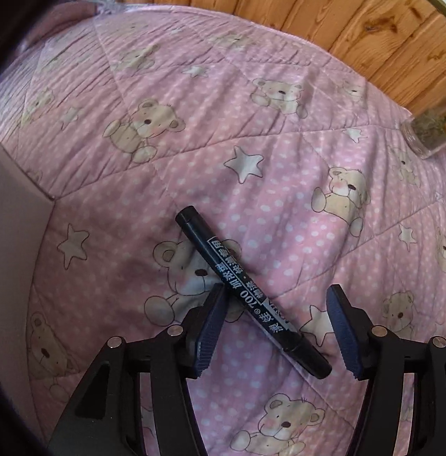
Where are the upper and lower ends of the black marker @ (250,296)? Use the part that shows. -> (181,210) and (327,375)
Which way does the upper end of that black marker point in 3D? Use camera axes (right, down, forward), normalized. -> [-0.62, -0.76, 0.18]
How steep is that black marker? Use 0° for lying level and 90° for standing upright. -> 1°.
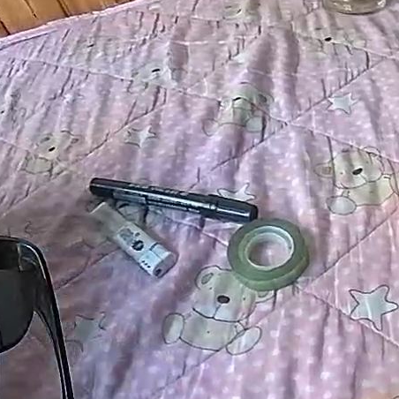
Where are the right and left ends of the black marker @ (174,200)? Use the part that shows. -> (258,214) and (89,187)
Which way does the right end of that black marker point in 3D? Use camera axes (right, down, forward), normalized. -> [0.87, 0.12, -0.48]
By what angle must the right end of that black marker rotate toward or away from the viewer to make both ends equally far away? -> Turn it away from the viewer by 32°.
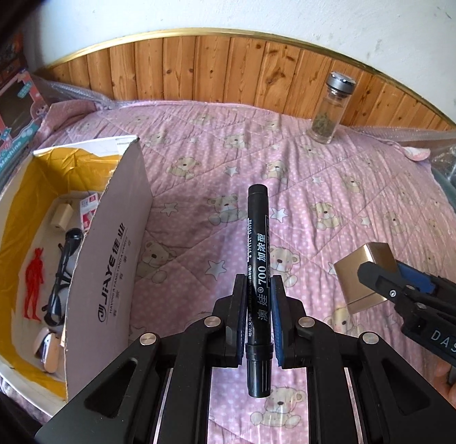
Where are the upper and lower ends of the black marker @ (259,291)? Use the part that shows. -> (258,184) and (259,397)
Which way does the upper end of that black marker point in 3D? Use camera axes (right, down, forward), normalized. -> [0.06, -0.90, 0.43]
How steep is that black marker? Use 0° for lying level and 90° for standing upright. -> 9°.
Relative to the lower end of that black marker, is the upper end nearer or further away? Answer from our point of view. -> Further away.
